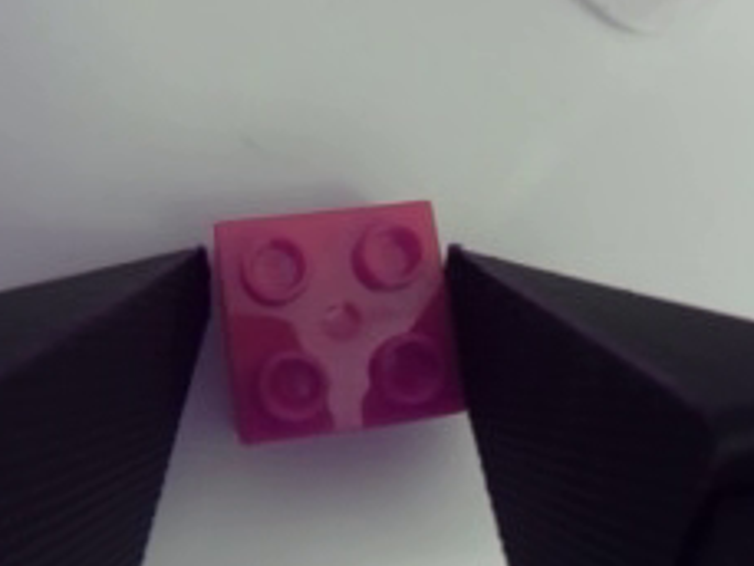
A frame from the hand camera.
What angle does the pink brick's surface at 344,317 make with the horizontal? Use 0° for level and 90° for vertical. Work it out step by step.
Normal (right, down, forward): x=0.15, y=-0.04, z=-0.99
Up: x=0.19, y=-0.13, z=-0.97
Result: 6 deg
